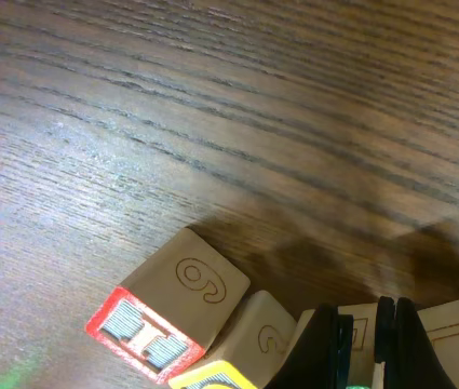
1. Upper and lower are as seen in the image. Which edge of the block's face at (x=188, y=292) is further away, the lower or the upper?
the upper edge
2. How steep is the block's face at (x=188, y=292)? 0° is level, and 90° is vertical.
82°
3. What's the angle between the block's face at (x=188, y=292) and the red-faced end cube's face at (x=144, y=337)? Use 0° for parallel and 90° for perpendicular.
77°
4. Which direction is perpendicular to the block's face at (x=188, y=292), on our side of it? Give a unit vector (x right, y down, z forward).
x=0.41, y=-0.54, z=-0.73
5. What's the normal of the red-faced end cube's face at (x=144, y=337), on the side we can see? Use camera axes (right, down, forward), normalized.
x=-0.43, y=0.37, z=-0.82
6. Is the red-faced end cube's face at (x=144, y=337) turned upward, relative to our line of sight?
no
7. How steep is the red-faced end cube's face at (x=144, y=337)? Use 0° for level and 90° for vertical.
5°
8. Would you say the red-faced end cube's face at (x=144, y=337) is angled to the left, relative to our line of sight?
yes
